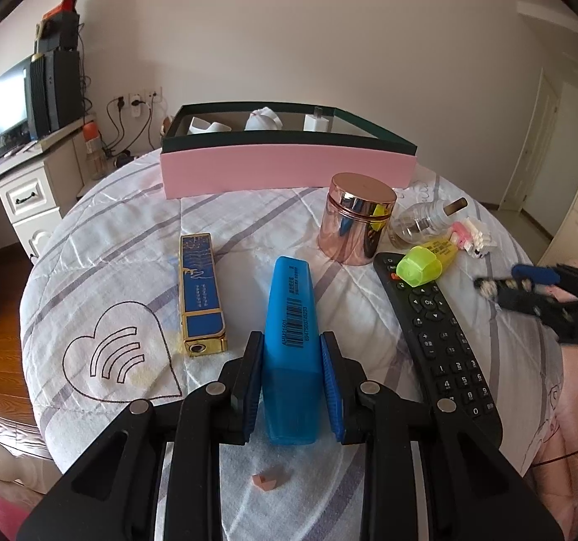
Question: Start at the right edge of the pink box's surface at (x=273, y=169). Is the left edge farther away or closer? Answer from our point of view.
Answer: closer

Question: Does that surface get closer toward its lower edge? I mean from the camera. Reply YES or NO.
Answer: NO

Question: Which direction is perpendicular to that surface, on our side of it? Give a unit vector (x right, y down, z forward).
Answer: [0.30, 0.66, -0.69]

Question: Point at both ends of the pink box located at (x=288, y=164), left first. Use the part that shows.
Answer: (x=162, y=180) and (x=416, y=167)

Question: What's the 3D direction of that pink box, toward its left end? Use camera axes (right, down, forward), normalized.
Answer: [-0.95, 0.17, -0.25]

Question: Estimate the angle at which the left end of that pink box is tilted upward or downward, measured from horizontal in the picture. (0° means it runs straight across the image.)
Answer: downward by 3°

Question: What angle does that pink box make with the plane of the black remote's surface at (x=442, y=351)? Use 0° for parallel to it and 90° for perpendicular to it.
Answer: 6°

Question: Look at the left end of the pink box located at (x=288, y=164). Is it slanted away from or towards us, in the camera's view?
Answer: towards us

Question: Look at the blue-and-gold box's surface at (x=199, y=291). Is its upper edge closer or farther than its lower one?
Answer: farther

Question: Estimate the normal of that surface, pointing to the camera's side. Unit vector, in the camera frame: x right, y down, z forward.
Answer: [0.12, -0.72, -0.68]

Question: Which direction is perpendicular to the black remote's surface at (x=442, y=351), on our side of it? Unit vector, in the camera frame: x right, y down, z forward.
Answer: [0.14, -0.77, -0.63]

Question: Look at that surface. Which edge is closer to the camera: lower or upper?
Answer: the lower edge

